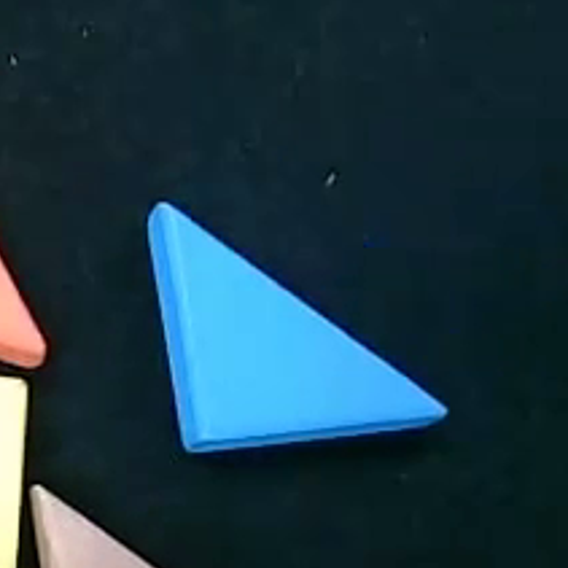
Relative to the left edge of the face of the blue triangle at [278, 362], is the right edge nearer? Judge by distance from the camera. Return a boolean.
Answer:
false
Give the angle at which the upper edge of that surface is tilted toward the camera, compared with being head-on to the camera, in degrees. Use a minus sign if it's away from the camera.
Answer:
-17
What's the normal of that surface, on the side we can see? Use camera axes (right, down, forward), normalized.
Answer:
[0.34, -0.33, -0.88]
